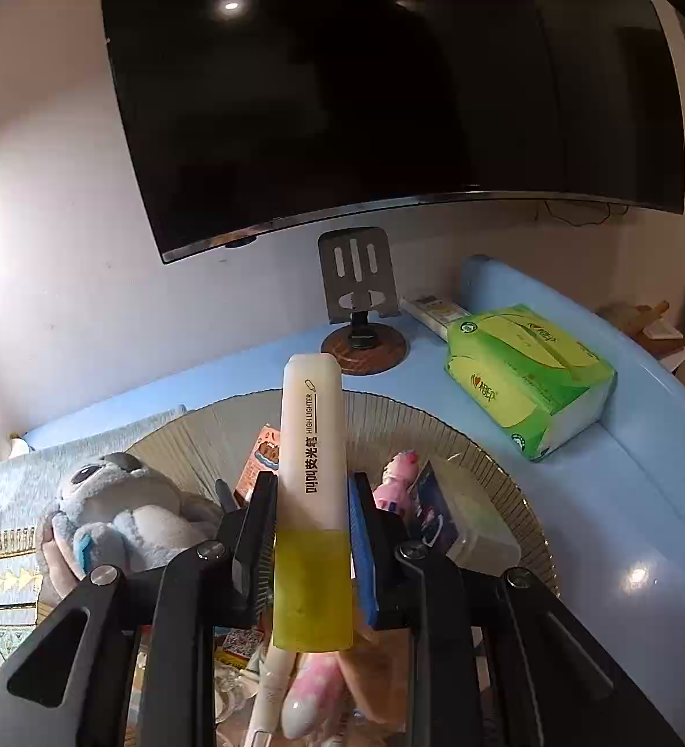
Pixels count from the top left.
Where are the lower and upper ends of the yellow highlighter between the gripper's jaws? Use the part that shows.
x=314, y=667 and x=312, y=352
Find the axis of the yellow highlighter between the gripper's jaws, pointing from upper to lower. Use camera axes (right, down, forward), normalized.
x=0.05, y=0.82, z=-0.57
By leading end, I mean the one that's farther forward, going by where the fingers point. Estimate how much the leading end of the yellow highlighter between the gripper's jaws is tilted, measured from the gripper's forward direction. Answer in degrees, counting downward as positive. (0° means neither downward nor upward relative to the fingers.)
-44
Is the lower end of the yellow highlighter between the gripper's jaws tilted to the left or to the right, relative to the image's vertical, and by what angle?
0 degrees
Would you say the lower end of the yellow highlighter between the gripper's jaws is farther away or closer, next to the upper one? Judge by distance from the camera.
closer
